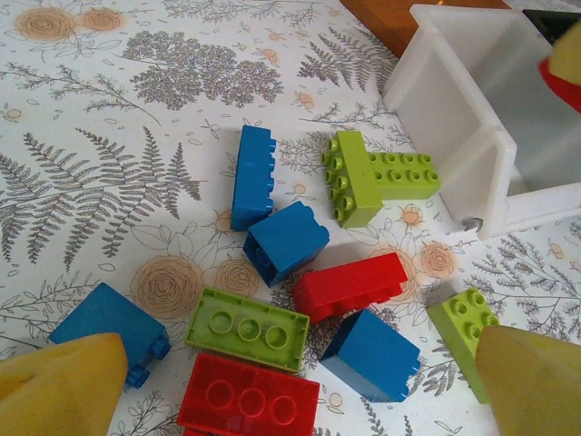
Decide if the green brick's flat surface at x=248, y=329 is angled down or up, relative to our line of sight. up
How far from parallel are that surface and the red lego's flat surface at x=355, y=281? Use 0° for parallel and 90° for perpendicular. 2 degrees
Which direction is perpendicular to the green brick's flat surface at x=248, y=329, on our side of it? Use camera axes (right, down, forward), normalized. x=0.24, y=-0.48, z=-0.85
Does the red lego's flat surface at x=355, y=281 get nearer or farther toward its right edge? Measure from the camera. farther
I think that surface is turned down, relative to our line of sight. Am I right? no
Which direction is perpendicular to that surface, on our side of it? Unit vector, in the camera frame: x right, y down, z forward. x=0.24, y=-0.44, z=-0.87
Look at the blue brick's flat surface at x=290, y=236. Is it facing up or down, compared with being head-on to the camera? up
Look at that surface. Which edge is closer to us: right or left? the left edge
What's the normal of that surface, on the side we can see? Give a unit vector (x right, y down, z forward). x=0.23, y=-0.45, z=-0.86
